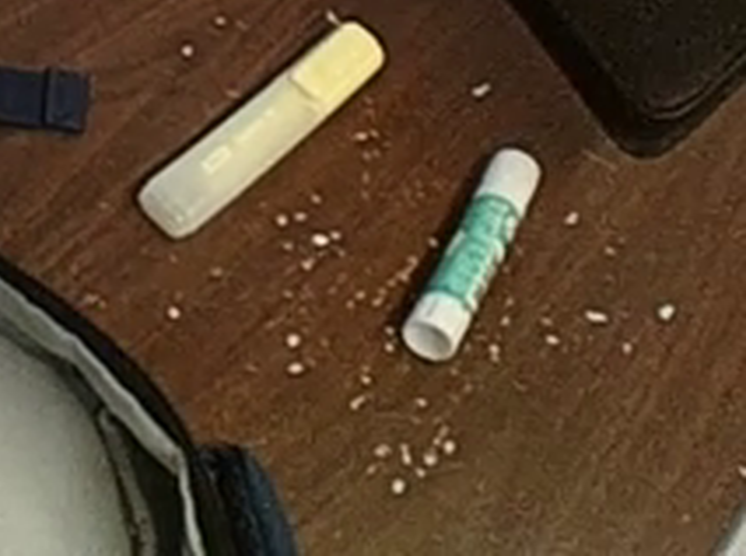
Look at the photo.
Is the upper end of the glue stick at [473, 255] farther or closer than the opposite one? Farther
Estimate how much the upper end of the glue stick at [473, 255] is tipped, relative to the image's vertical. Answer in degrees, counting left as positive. -28
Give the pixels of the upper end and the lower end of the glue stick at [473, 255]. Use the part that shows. [524, 152] and [417, 356]
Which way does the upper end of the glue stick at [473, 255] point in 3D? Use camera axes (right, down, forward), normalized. x=0.43, y=-0.70, z=0.58
